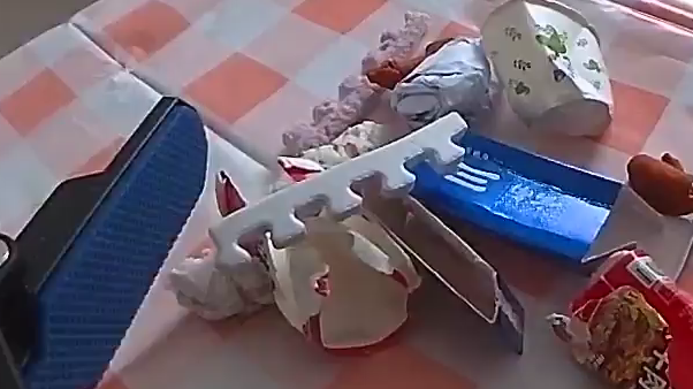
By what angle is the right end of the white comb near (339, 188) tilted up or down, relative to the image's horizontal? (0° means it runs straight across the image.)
24 degrees up

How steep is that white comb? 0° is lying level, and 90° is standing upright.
5 degrees

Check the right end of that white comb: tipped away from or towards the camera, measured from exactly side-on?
away

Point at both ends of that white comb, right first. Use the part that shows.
(468, 128) and (209, 243)

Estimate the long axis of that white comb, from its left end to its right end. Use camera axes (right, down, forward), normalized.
x=0.87, y=-0.41, z=0.27

